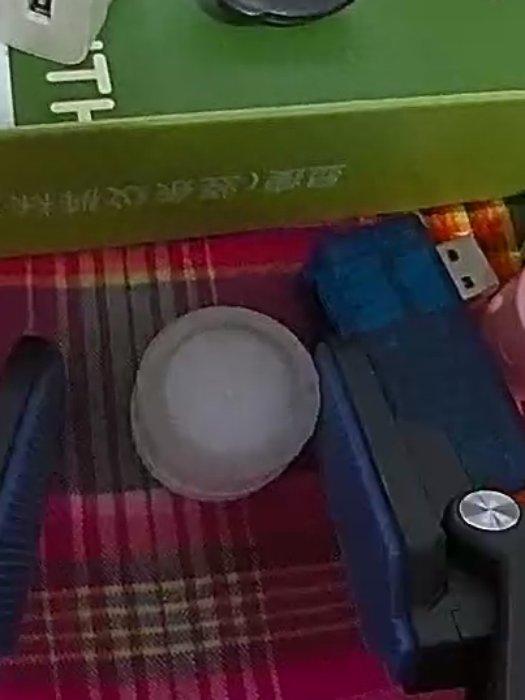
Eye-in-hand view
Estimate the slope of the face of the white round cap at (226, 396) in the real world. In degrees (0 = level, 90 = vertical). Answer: 9°.
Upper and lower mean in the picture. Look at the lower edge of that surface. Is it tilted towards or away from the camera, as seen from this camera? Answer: Towards.
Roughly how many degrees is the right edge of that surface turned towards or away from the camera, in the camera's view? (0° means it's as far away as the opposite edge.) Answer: Away by 5°.
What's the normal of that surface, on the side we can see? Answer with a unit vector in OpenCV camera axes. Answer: (0.13, -0.26, -0.96)
